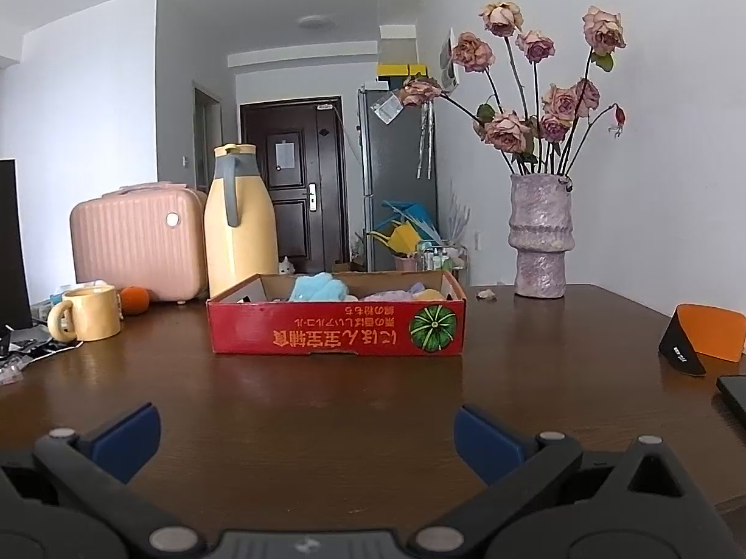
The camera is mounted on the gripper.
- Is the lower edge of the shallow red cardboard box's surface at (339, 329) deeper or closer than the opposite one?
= deeper
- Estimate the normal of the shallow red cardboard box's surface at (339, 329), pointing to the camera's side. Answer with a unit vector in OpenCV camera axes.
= x=-0.06, y=0.17, z=-0.98
